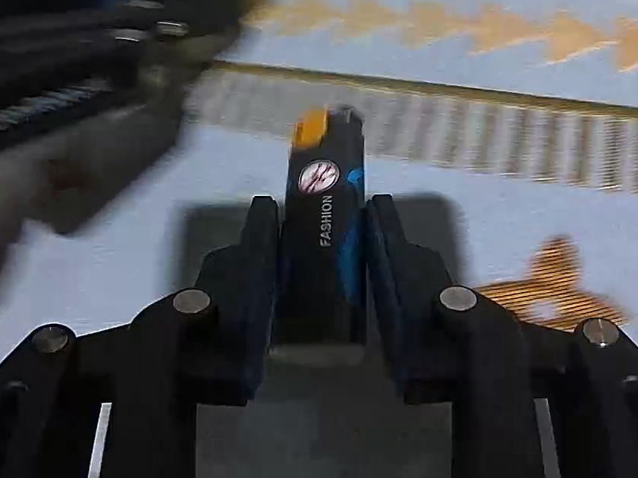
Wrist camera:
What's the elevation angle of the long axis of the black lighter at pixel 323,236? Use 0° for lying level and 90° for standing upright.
10 degrees
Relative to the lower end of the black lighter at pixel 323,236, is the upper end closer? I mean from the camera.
Nope
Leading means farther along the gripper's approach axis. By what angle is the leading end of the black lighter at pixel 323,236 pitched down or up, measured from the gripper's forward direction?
29 degrees up
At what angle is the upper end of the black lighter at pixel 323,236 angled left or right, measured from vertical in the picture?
5 degrees right
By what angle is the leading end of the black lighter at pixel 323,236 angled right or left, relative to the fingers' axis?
6 degrees right
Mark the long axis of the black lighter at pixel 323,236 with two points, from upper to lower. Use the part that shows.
334,107 and 312,363
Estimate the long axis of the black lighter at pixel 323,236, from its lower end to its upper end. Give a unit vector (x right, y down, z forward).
(0.08, -0.89, 0.46)
